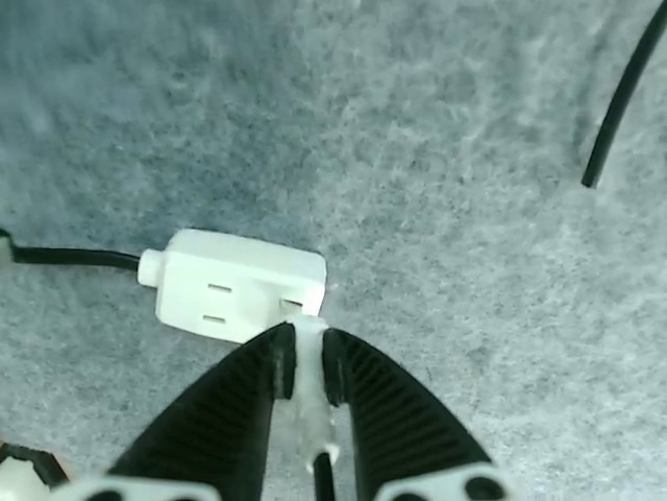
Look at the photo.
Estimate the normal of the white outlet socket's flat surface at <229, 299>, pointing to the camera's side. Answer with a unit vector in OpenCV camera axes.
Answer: x=0.00, y=0.41, z=-0.91
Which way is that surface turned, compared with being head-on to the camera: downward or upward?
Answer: downward
